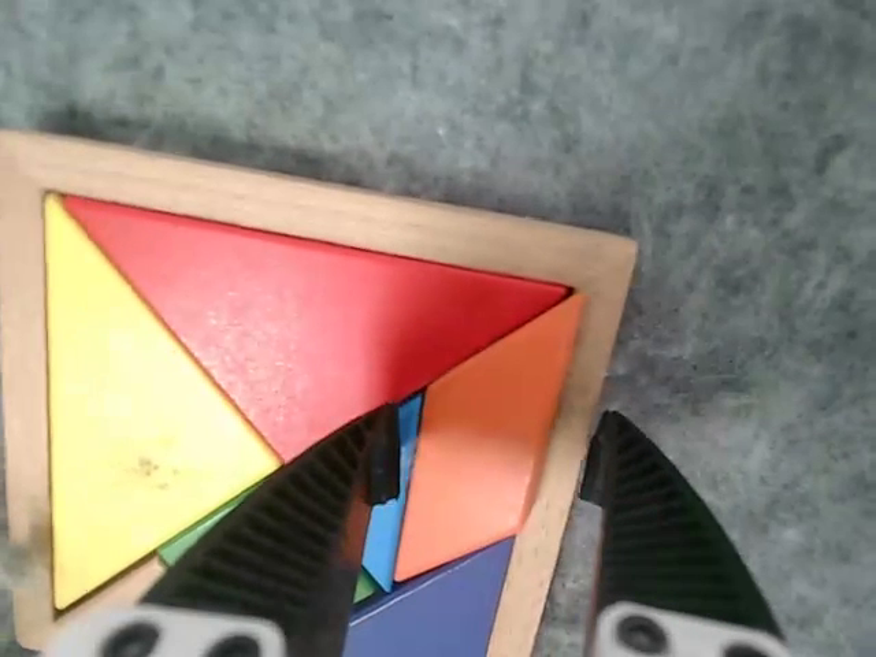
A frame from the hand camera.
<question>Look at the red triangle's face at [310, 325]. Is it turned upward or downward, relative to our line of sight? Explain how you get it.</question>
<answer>Normal (right, down, forward): x=-0.09, y=0.30, z=-0.95
Result: Downward</answer>
